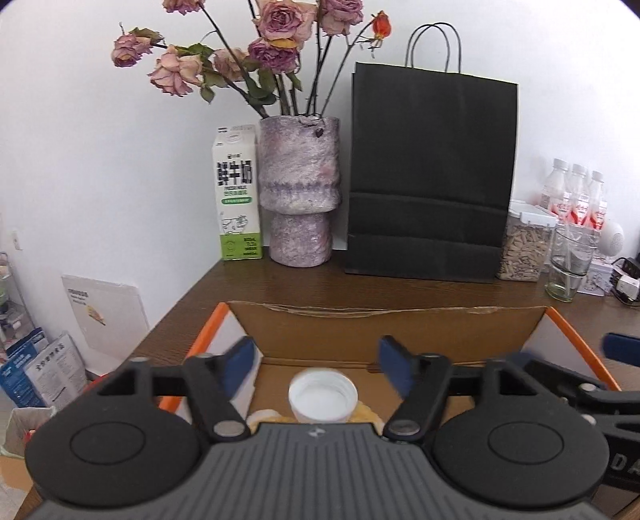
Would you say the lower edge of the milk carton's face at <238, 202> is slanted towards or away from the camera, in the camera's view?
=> away
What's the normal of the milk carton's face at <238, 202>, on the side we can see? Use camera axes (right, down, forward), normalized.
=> x=0.11, y=0.38, z=-0.92
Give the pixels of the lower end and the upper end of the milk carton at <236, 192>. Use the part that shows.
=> <242, 259> and <233, 126>
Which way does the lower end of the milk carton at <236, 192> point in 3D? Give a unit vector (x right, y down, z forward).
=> x=0.00, y=0.93, z=0.38
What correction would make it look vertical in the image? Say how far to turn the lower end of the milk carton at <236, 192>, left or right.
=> turn it left by 4 degrees
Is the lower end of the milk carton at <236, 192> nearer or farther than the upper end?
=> farther
